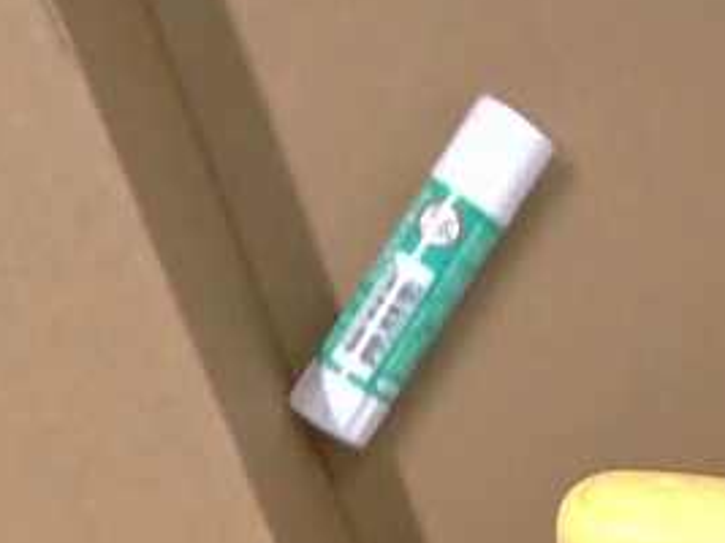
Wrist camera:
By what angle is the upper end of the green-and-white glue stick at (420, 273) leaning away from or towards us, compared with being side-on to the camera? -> 0 degrees
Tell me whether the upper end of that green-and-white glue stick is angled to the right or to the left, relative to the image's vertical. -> right
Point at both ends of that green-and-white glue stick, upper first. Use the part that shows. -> (519, 113) and (323, 430)
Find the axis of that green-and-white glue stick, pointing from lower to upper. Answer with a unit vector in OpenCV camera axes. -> x=0.53, y=-0.85, z=-0.03
